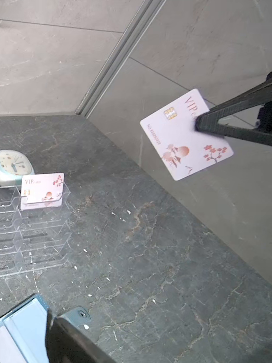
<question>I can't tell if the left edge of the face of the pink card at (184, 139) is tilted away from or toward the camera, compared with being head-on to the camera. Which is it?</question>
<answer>toward</answer>
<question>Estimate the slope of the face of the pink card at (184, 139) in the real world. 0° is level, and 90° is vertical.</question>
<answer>72 degrees</answer>
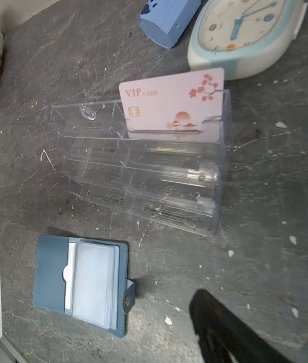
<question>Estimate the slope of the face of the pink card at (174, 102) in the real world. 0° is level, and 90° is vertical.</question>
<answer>52 degrees</answer>
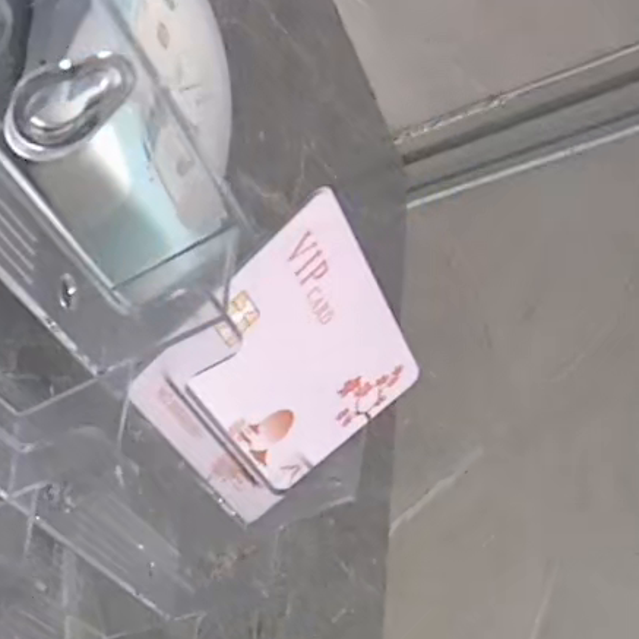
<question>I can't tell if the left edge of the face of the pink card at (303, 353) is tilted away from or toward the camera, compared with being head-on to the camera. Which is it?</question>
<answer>toward</answer>
